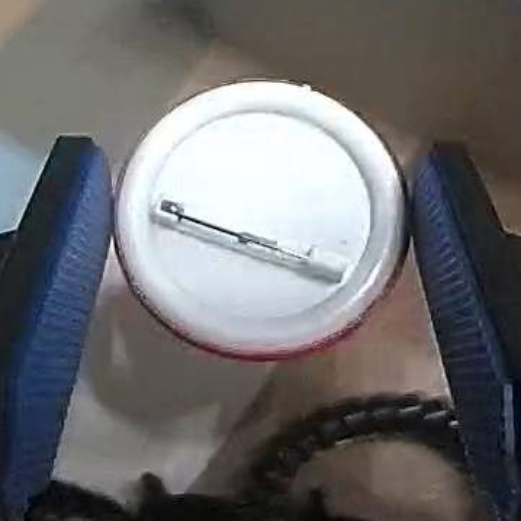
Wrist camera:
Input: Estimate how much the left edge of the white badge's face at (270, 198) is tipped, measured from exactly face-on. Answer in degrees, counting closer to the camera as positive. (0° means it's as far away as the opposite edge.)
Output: 0
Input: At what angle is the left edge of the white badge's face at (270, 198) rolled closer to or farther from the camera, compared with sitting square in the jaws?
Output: Farther from the camera by 1 degree.
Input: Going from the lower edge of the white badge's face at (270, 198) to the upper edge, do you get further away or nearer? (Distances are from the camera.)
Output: Further away.
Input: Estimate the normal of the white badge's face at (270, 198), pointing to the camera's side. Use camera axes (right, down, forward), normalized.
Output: [-0.01, -0.23, -0.97]
